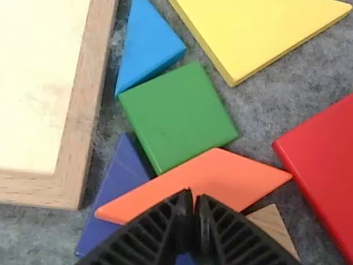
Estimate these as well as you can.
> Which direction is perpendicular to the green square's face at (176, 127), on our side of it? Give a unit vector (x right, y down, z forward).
x=0.06, y=-0.19, z=-0.98
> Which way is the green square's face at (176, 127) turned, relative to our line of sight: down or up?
up
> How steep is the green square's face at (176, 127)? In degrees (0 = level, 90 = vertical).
3 degrees
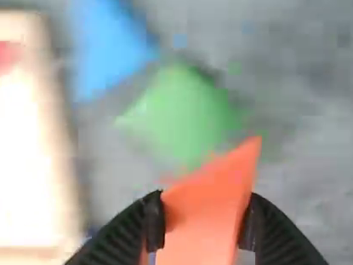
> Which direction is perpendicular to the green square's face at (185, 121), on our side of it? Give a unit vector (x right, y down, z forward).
x=-0.27, y=0.42, z=-0.87
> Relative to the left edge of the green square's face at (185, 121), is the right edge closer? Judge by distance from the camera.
yes
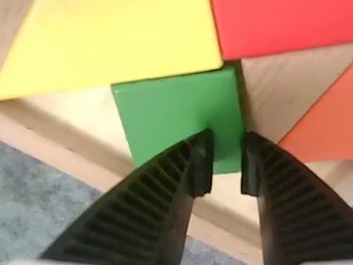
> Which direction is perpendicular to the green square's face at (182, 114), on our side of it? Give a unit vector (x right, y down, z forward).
x=-0.20, y=0.55, z=-0.81
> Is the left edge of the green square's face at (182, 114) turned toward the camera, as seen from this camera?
no
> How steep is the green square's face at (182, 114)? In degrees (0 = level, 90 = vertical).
4 degrees
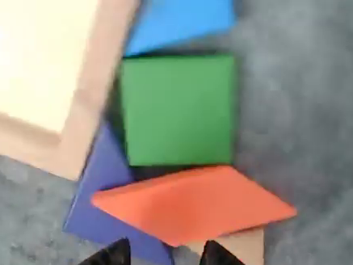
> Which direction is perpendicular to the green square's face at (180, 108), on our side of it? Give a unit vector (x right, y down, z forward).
x=-0.02, y=0.38, z=-0.92
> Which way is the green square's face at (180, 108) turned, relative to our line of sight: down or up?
down
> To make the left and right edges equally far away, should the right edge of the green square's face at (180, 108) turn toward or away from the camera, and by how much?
0 degrees
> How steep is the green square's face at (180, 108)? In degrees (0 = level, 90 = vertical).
3 degrees
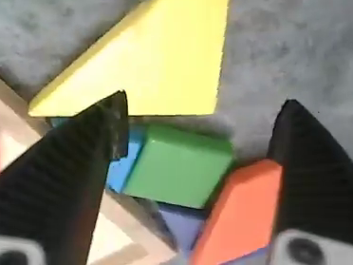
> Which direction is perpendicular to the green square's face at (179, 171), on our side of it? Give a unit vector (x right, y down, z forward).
x=0.07, y=0.72, z=-0.69
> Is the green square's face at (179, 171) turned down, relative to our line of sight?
yes
